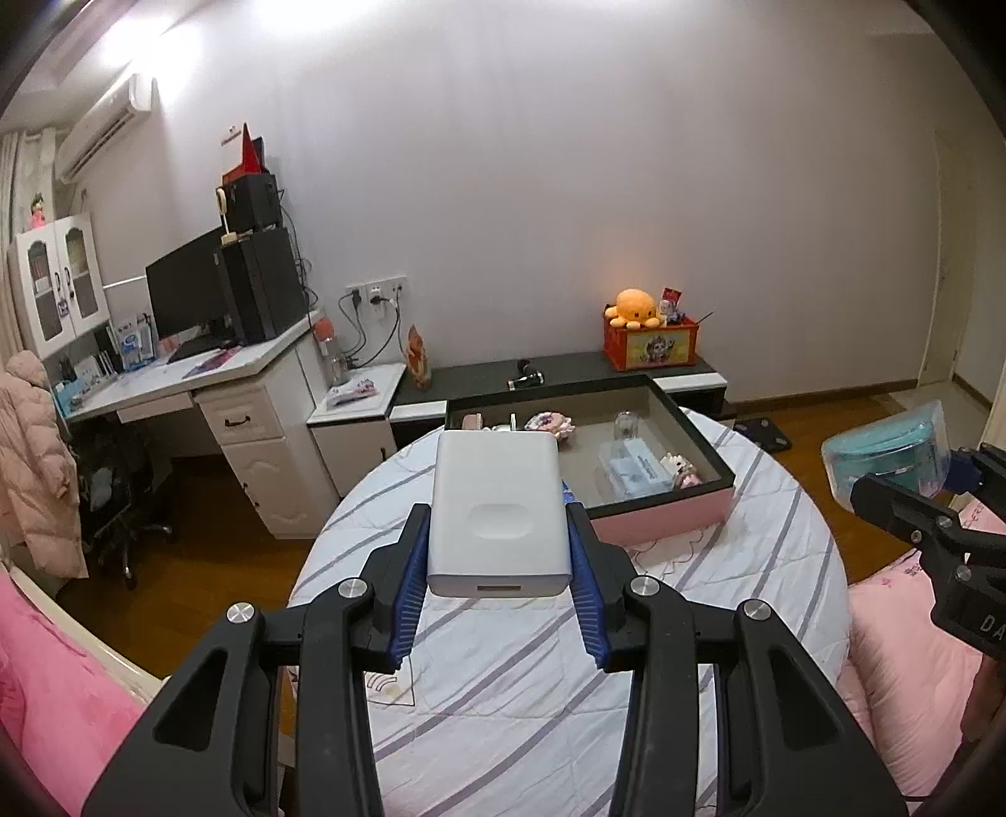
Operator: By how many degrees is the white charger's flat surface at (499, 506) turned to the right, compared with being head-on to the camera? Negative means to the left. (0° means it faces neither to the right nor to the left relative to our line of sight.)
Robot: 1
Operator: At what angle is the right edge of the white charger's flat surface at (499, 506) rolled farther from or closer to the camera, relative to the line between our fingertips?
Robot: Closer to the camera by 1°.
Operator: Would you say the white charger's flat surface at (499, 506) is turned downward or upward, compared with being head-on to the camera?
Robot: Upward.
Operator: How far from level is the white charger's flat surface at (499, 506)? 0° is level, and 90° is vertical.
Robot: 18°.
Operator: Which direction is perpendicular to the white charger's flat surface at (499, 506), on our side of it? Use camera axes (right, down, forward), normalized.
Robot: x=0.02, y=-0.69, z=-0.72
